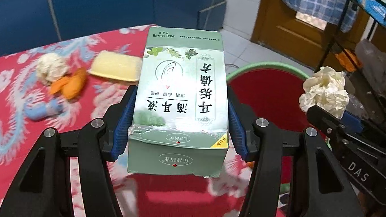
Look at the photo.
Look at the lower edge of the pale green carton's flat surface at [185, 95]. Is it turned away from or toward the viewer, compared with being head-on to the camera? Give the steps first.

Normal (right, down, forward): [0.07, -0.26, -0.96]
Result: toward

